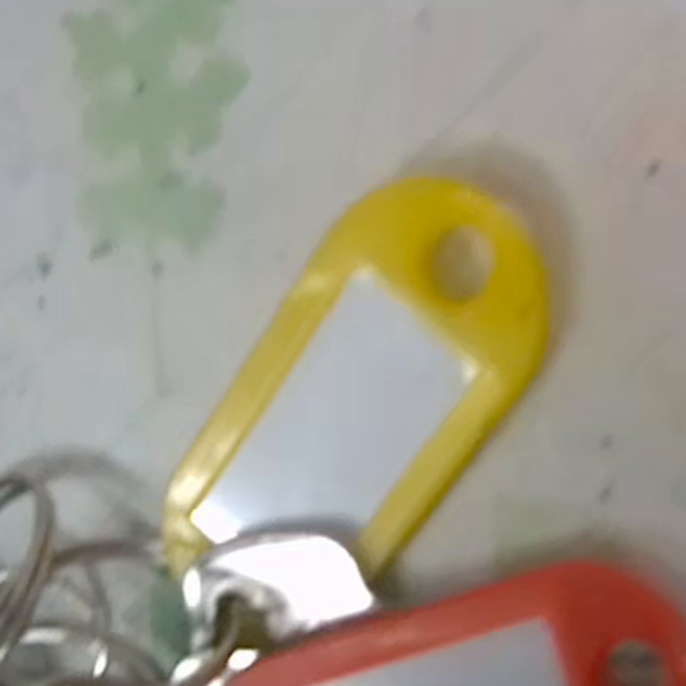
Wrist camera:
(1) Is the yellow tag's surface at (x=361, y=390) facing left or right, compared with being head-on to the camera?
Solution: Left.
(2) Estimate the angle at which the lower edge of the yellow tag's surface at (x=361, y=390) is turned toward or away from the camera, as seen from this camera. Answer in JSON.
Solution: {"direction": "away", "degrees": 2}
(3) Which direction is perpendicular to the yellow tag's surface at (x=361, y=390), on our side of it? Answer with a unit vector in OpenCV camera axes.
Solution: (-0.44, 0.00, -0.90)
